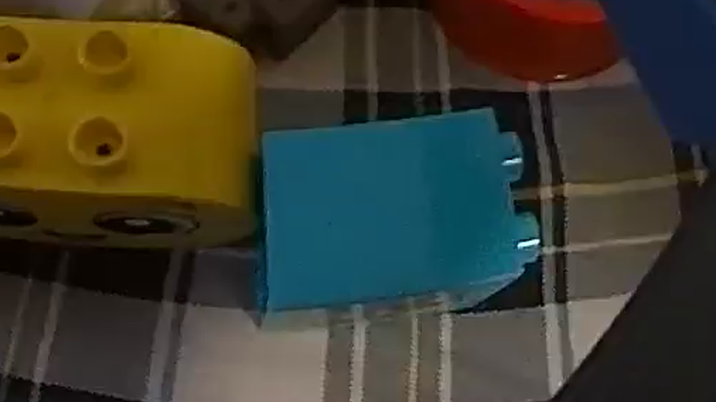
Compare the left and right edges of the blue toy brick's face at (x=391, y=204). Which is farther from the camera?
Right.

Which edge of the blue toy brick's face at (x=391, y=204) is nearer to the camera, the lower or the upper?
Lower.

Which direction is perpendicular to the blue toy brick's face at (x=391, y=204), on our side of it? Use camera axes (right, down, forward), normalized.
(0.13, -0.29, -0.95)

